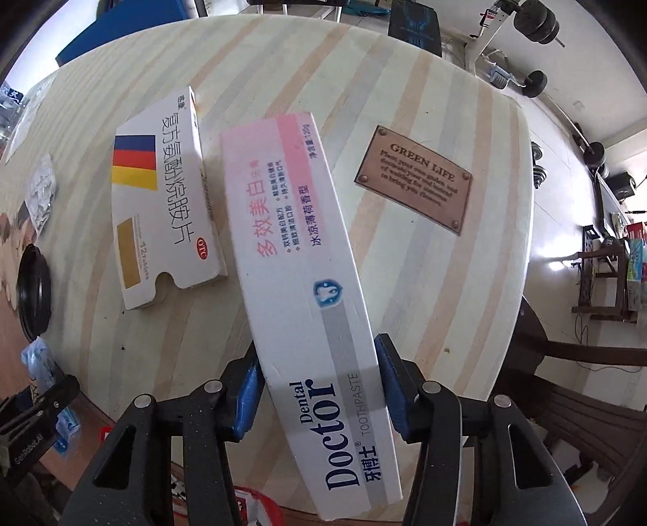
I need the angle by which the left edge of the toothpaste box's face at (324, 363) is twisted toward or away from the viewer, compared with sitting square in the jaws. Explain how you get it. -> Normal (right, down, forward): (0.00, -0.15, -0.99)
Line between the fingertips: (1.00, 0.00, 0.02)
Result: Away by 1°
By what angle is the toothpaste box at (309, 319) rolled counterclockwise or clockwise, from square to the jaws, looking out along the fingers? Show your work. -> Ends: upper (266, 117); lower (361, 515)
Axis, lower to upper (right, down, forward): (-0.23, -0.96, 0.13)
Fingers: (-0.02, -0.22, 0.98)
Result: CCW by 14°
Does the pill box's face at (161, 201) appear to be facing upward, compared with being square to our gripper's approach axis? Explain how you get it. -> Normal (right, down, forward): (0.04, -0.11, -0.99)
Fingers: (-0.02, -0.22, 0.98)
Result: Yes
